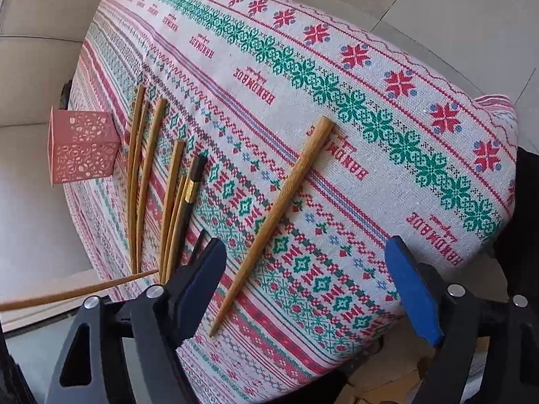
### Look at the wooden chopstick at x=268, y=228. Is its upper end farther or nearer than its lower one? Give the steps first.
Ends: upper x=328, y=119; lower x=209, y=335
Axis, lower to upper (right, down, forward): (0.41, -0.78, -0.48)
Result: nearer

